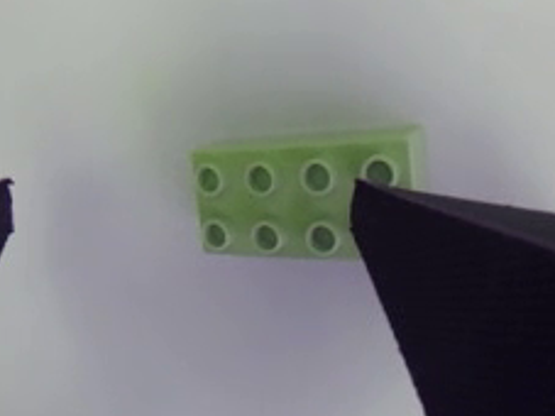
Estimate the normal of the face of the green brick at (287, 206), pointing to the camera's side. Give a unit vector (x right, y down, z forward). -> [-0.45, 0.27, -0.85]
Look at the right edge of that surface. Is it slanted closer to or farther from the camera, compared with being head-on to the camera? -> closer to the camera
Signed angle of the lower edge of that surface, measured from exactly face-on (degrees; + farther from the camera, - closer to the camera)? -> 17
